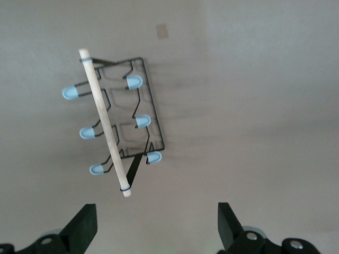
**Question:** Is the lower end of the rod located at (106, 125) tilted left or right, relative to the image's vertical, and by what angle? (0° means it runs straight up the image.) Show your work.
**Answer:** Ends: lower (128, 196); upper (83, 48)
Result: right by 17 deg

